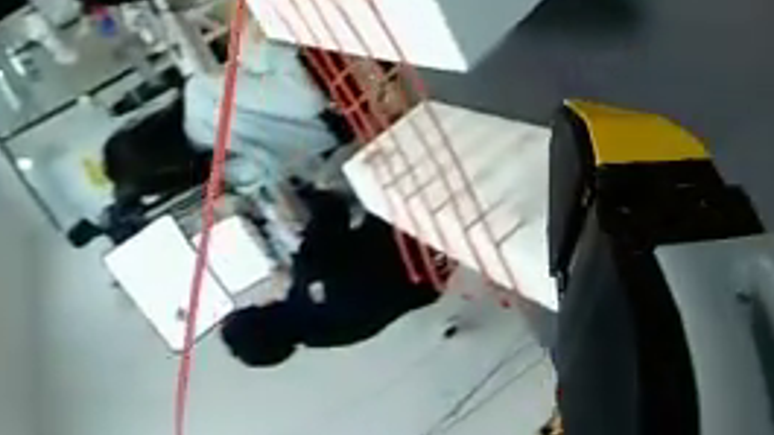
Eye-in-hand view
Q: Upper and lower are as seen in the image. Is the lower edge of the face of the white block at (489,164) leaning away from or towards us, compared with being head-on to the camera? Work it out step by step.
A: Normal (right, down, forward): (-0.41, -0.70, -0.58)
Result: towards
